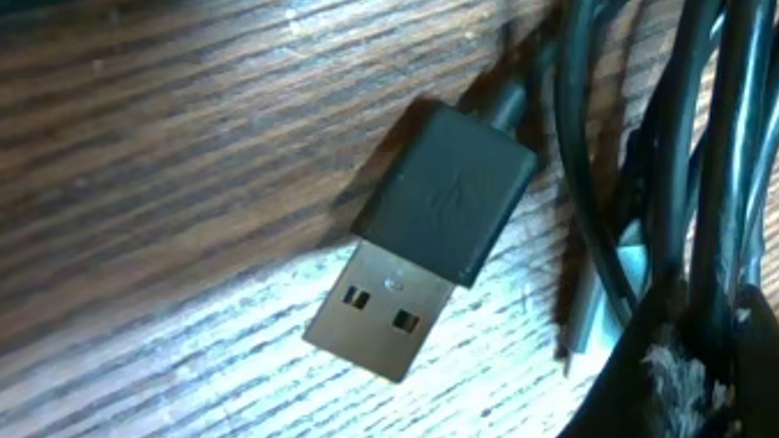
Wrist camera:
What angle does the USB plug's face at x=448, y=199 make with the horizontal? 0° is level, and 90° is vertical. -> 18°
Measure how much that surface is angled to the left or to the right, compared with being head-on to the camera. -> 4° to the right
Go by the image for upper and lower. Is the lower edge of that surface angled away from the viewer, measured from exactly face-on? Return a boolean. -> true
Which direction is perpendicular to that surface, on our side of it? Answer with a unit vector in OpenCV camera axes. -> [0.00, 0.30, -0.95]
